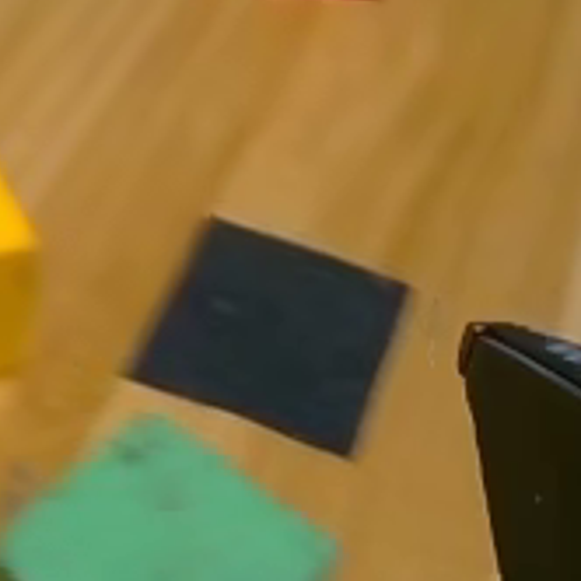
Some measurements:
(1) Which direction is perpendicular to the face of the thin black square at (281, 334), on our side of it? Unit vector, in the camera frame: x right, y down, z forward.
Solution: [0.19, -0.70, -0.69]
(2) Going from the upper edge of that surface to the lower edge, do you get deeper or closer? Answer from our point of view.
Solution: Closer.
